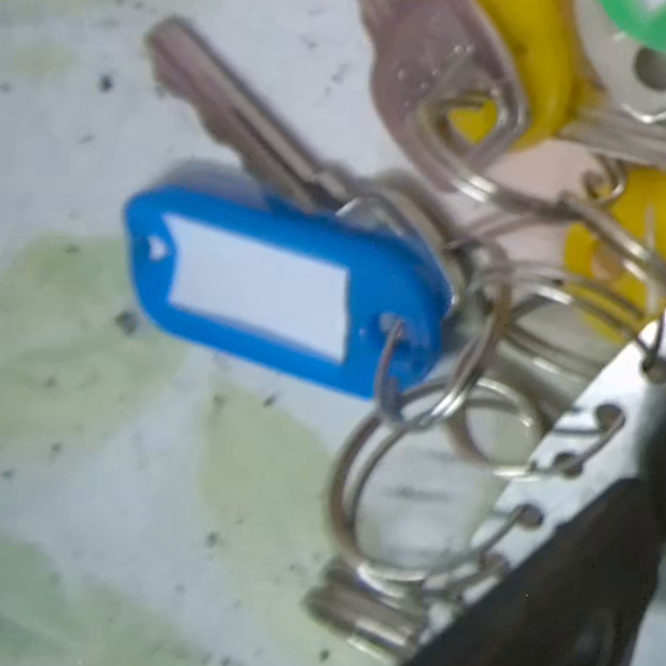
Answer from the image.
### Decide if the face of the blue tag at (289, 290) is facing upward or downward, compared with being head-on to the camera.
Downward

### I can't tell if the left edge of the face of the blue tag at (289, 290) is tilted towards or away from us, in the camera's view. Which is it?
Away from us

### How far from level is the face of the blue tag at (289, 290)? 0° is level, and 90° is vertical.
2°

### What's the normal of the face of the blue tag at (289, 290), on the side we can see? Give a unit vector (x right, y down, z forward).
x=-0.71, y=0.35, z=-0.62

